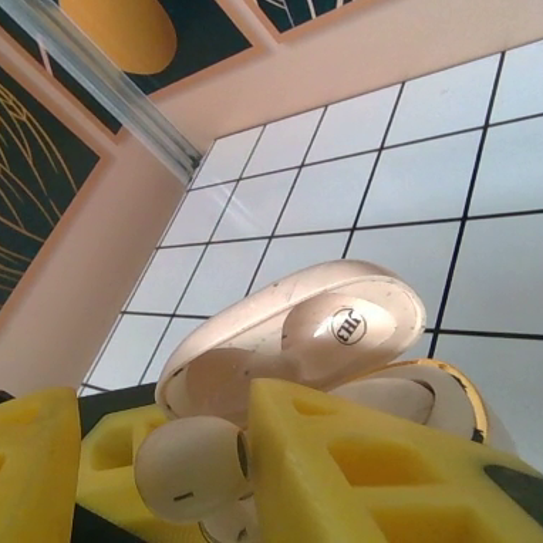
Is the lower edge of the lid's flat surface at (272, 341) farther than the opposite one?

Yes.

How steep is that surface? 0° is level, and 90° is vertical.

72 degrees.

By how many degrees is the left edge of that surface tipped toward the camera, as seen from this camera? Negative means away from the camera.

4

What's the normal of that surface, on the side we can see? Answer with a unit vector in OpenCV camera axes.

x=0.07, y=0.38, z=-0.92

